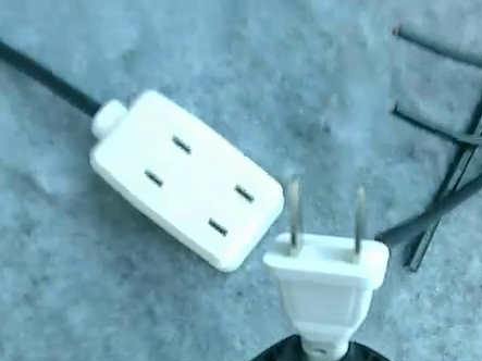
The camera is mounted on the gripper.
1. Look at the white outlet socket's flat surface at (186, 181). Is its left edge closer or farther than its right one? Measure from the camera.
Farther.
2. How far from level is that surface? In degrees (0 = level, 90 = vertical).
4 deg.
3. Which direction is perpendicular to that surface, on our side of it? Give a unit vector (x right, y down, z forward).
(-0.09, -0.21, -0.97)
